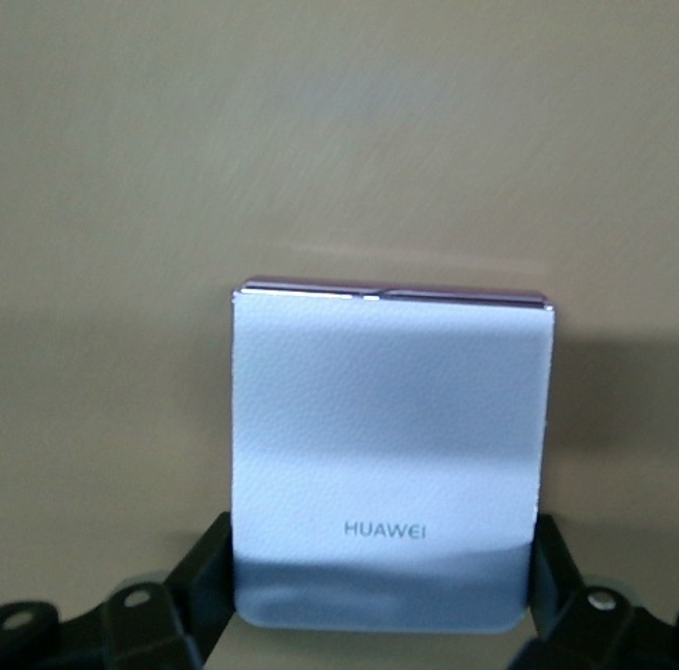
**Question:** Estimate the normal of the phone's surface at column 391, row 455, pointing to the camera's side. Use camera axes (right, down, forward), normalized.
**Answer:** x=-0.16, y=0.14, z=-0.98

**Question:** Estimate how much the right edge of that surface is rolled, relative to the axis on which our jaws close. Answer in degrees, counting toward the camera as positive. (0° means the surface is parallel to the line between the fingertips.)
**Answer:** 0

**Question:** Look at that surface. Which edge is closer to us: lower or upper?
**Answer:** The upper edge.

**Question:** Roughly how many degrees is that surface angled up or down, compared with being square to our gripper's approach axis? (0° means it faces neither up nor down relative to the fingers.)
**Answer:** Down by 1°.

